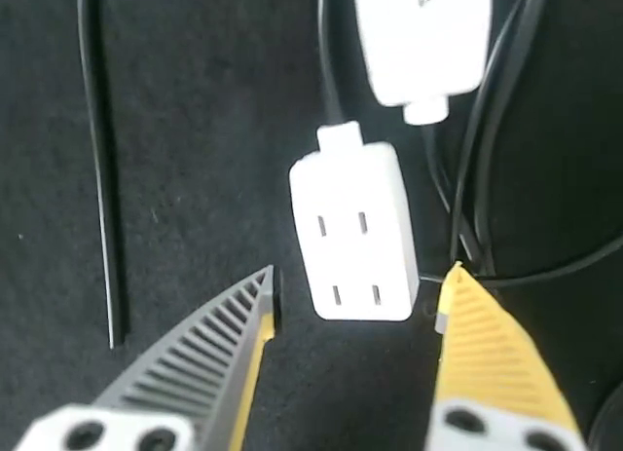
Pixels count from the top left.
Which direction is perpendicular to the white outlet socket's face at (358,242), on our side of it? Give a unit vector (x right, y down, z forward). [-0.21, 0.37, -0.91]
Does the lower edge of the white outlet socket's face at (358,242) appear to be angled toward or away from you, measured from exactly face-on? Away
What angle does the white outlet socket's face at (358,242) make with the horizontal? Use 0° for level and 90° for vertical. 13°
